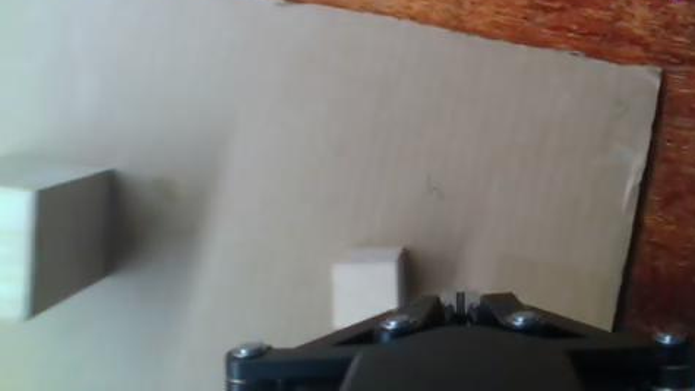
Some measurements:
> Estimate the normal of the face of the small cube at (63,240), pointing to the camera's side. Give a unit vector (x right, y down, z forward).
(0.98, 0.10, -0.17)
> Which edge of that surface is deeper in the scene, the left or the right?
right
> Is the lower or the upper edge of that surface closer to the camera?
upper
